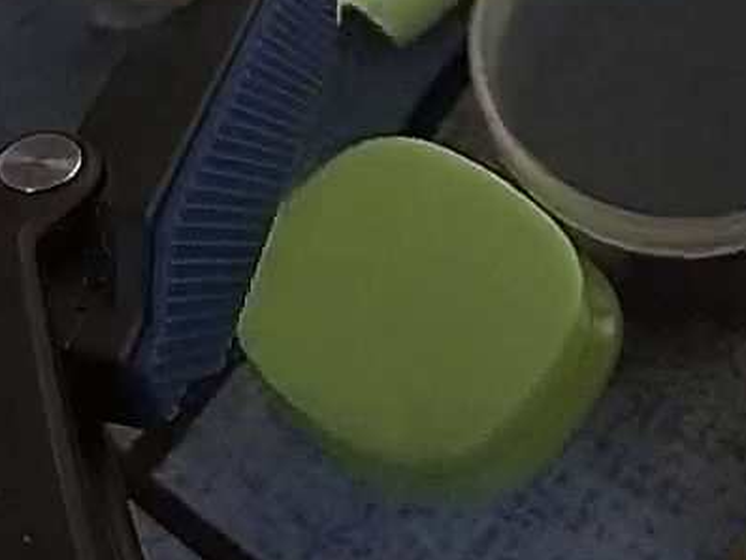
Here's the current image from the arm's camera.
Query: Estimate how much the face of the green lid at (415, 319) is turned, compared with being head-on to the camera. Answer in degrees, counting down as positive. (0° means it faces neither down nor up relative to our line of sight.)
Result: -13
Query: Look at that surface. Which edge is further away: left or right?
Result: the left edge
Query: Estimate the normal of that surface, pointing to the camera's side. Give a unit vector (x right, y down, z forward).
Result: x=-0.21, y=-0.25, z=-0.95
